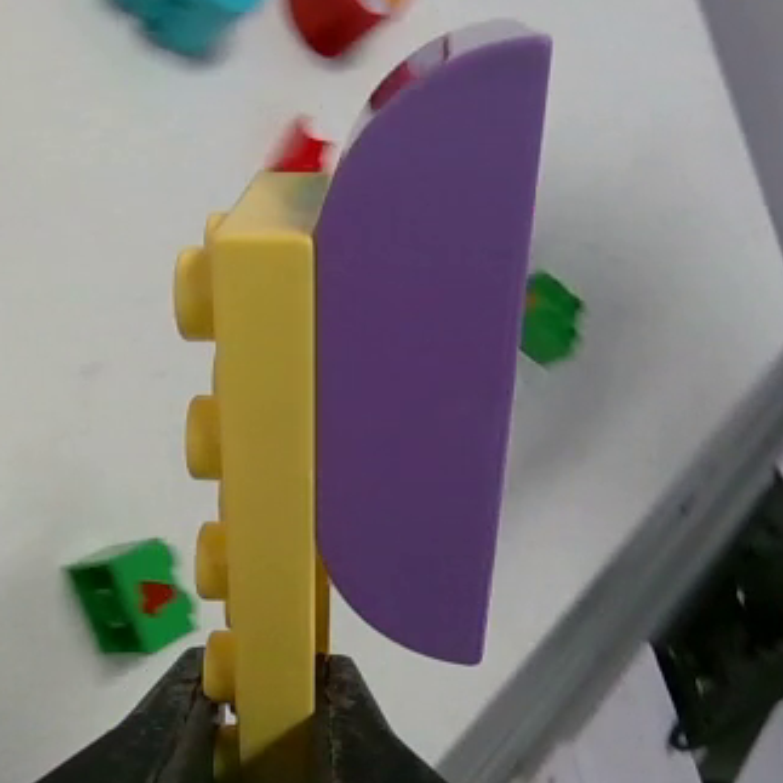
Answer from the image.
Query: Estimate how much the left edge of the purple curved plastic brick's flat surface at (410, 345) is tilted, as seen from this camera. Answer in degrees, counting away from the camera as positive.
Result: -3
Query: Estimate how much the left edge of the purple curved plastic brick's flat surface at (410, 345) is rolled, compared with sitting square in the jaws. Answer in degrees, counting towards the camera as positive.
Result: -2
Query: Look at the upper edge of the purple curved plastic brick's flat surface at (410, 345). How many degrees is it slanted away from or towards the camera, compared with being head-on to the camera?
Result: Towards by 16 deg.
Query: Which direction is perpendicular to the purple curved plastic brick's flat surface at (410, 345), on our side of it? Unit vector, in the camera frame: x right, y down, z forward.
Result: [0.04, 0.33, -0.94]
